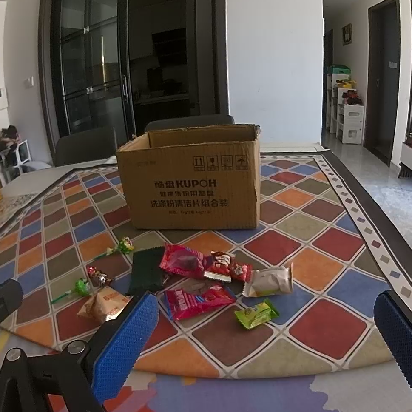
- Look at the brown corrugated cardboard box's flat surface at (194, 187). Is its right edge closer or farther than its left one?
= Closer
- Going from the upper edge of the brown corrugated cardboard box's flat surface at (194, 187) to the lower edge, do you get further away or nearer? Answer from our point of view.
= Further away
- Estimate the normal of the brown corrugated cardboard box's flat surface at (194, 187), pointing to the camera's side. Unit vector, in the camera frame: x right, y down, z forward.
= x=-0.20, y=0.49, z=-0.85
